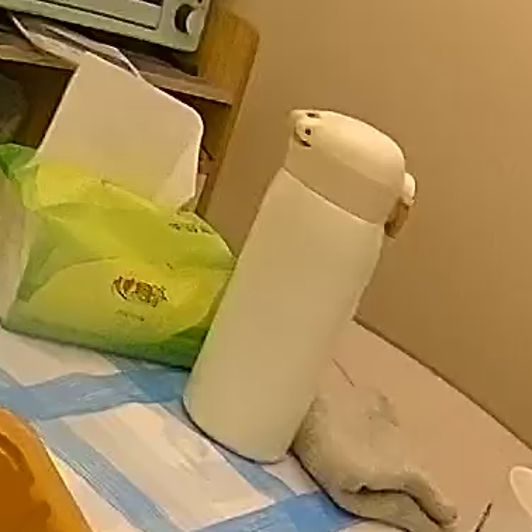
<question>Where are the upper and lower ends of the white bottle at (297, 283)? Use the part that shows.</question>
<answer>(365, 123) and (219, 441)</answer>
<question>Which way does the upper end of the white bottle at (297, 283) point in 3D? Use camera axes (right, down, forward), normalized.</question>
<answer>[0.45, -0.86, -0.25]</answer>
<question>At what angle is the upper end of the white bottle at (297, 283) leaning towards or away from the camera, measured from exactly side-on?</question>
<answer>Towards by 15 deg</answer>
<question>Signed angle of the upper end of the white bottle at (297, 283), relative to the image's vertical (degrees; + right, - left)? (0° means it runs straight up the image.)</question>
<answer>25</answer>
